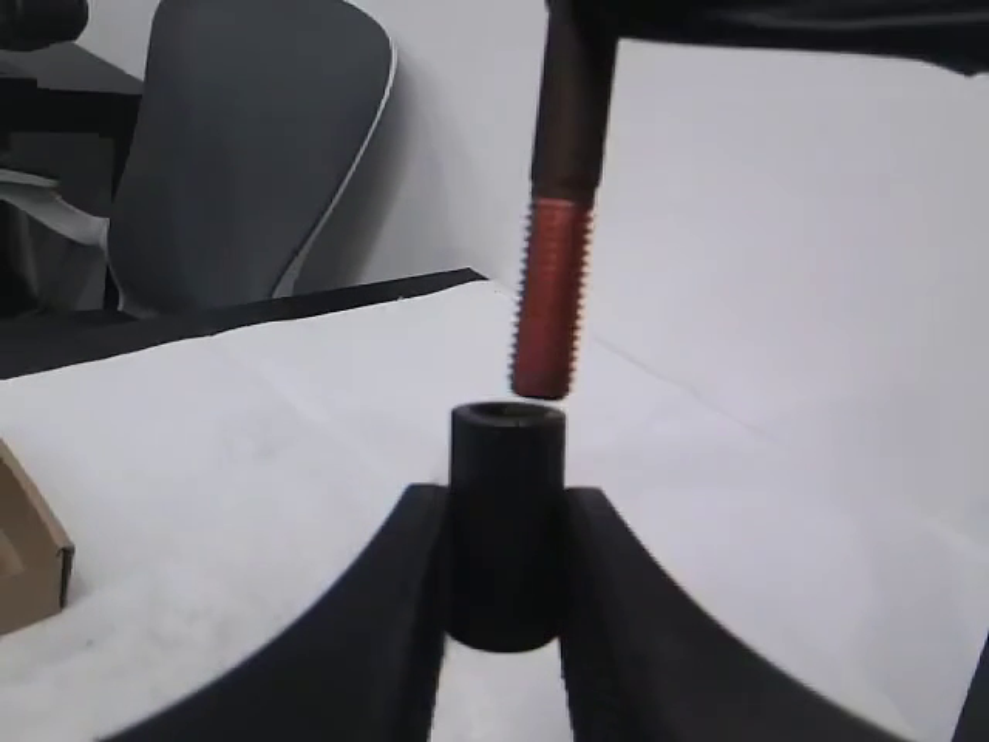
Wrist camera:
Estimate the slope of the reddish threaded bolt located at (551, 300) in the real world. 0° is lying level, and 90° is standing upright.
72°
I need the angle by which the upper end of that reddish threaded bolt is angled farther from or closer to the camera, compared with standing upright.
farther by 14°
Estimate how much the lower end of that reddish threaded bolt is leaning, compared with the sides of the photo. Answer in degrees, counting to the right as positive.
-7
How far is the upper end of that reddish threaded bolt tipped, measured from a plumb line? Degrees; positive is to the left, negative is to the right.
11
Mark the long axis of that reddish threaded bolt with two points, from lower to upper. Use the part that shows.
(539, 399) and (564, 199)
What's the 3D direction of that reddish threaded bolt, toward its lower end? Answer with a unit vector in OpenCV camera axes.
x=-0.11, y=0.97, z=0.20
